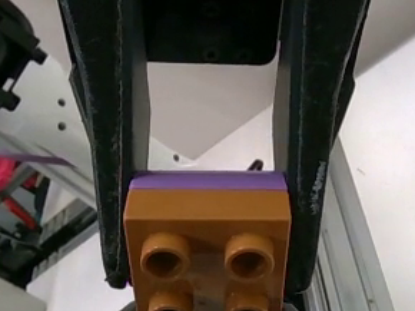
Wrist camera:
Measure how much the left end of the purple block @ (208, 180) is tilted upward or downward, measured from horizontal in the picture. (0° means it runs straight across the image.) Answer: Upward by 1°
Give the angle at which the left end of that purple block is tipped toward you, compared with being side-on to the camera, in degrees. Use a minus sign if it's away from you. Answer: -2
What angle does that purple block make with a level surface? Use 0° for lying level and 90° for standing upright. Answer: 41°
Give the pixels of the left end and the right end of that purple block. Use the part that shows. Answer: (130, 179) and (285, 181)
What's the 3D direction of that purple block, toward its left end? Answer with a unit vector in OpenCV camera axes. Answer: x=-1.00, y=-0.01, z=0.04
